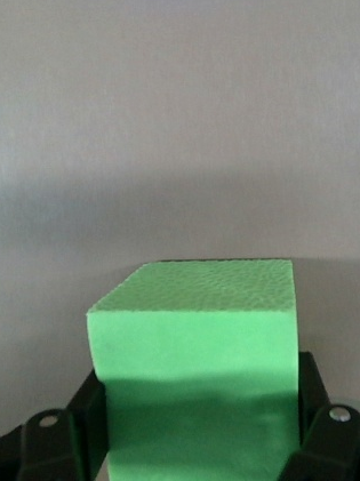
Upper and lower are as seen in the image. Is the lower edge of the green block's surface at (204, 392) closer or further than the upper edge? further
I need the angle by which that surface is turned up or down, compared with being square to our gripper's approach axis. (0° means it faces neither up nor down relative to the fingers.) down by 3 degrees
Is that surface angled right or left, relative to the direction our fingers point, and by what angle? left by 7 degrees
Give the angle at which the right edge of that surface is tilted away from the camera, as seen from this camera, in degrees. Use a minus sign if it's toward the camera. -12
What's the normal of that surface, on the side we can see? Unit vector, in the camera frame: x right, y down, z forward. [-0.23, 0.24, -0.94]
